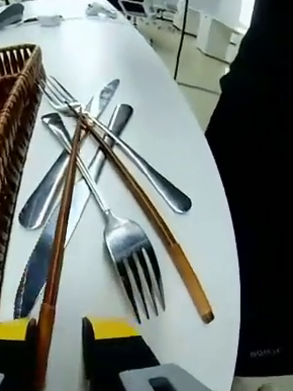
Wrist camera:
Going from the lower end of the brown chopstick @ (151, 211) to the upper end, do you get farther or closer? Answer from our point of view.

Farther.

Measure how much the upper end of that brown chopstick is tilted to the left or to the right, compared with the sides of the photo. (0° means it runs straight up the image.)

32 degrees to the left.

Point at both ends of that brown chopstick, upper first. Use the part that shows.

(74, 110) and (208, 323)

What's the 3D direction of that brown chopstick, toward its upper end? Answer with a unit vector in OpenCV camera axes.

(-0.55, -0.78, 0.30)

